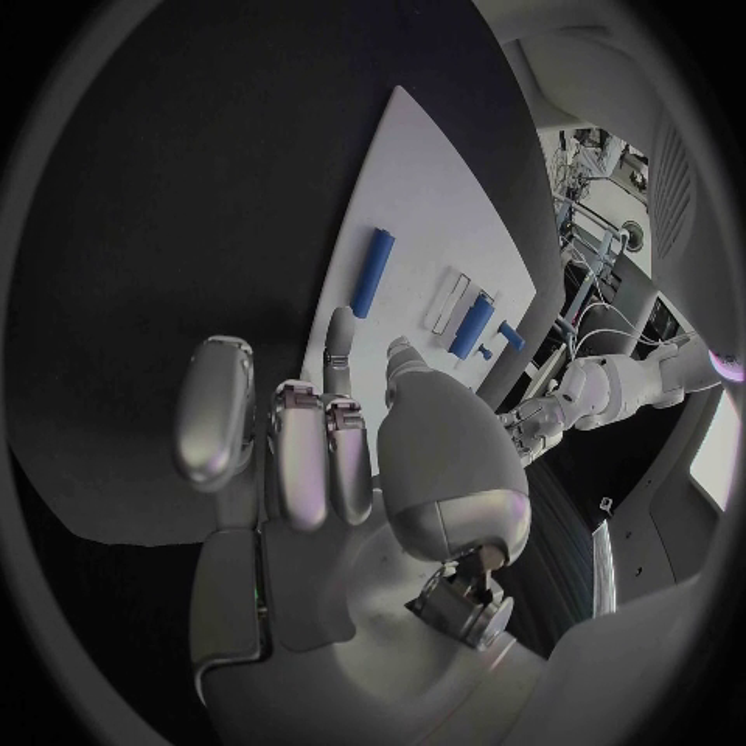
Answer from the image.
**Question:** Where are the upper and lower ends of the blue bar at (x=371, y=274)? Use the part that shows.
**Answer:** (x=386, y=231) and (x=357, y=317)

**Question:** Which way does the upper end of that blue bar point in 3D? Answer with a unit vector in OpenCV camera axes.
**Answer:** [0.38, -0.77, -0.51]

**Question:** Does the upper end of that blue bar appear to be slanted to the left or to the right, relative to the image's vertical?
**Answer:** right

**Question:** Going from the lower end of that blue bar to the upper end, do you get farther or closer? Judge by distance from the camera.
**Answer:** closer

